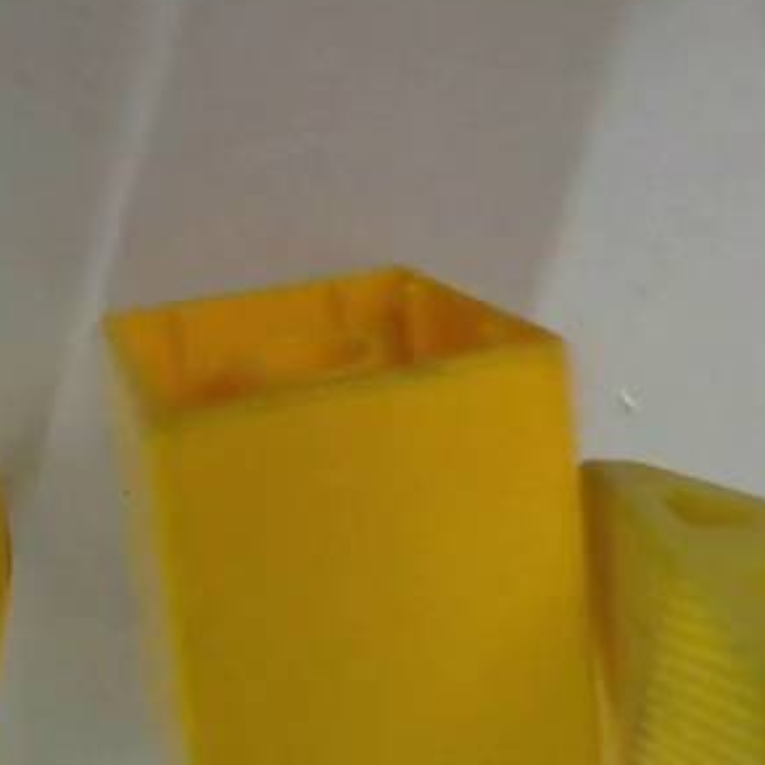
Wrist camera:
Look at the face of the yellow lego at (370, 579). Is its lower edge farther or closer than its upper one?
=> Farther
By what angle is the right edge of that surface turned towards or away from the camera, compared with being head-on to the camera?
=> Away by 21 deg
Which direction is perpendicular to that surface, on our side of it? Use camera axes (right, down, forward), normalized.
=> [0.35, 0.21, -0.91]
